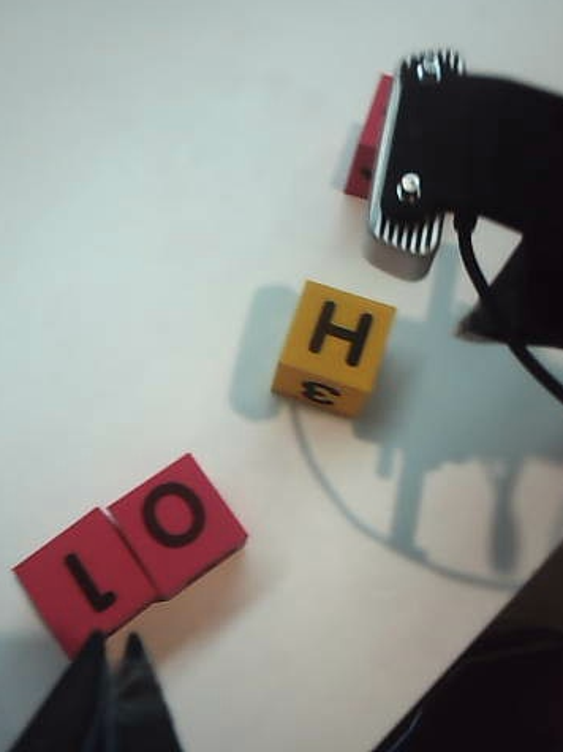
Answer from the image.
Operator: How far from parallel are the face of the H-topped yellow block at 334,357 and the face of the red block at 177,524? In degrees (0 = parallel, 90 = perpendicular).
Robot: 5°
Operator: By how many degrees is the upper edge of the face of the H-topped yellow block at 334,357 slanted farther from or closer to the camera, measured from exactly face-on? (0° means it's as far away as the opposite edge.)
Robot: 18° farther
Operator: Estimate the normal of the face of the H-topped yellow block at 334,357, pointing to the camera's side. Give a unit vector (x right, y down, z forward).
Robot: [0.07, -0.28, -0.96]
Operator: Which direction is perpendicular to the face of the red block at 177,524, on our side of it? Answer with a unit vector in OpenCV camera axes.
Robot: [0.11, -0.35, -0.93]
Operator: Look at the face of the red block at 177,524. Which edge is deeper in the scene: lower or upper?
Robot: upper
